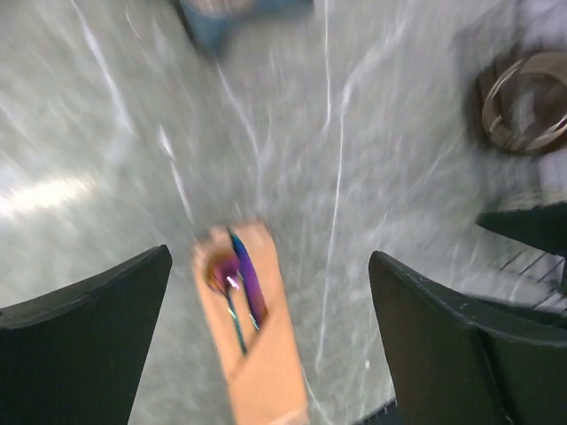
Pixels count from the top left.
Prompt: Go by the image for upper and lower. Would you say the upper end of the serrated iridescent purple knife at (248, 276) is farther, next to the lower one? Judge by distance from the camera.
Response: no

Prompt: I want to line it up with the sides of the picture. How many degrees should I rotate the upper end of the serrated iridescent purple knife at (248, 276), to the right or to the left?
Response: turn it 17 deg right

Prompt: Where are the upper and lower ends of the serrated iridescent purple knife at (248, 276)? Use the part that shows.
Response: (233, 227) and (264, 327)

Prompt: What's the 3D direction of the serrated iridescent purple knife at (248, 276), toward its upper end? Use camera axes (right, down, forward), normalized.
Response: (-0.26, -0.95, -0.19)

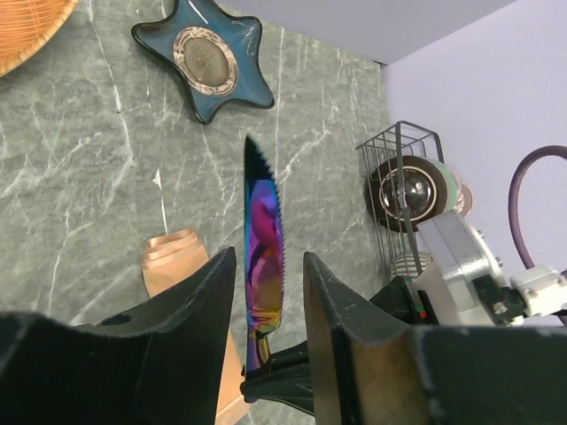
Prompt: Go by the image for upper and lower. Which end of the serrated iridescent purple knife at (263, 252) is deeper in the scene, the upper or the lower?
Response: lower

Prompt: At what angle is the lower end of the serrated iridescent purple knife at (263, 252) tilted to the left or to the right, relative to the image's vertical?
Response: 0 deg

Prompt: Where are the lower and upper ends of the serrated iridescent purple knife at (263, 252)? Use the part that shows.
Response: (264, 375) and (262, 137)

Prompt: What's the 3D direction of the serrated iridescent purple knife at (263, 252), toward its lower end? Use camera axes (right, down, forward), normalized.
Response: (-0.03, 0.81, 0.58)

